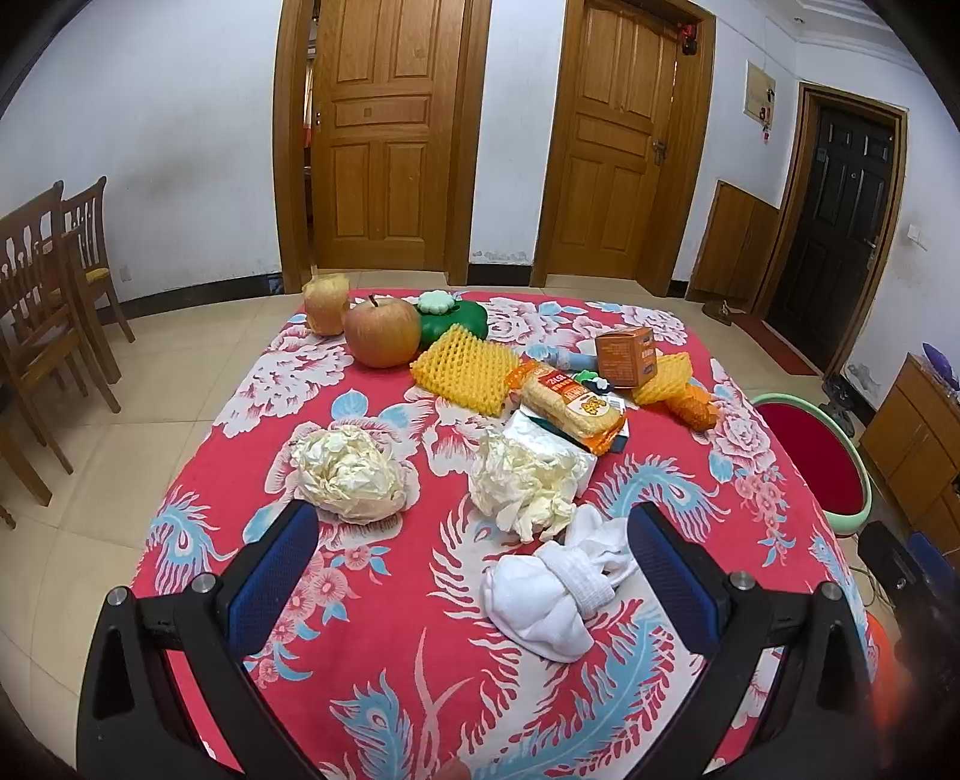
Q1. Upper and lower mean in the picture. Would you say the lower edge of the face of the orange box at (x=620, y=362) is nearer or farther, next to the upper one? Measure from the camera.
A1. Farther.

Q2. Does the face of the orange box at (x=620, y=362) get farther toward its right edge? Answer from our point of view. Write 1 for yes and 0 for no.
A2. 0

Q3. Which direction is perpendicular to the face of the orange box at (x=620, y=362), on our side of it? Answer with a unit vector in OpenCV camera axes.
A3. [-0.73, 0.31, -0.61]

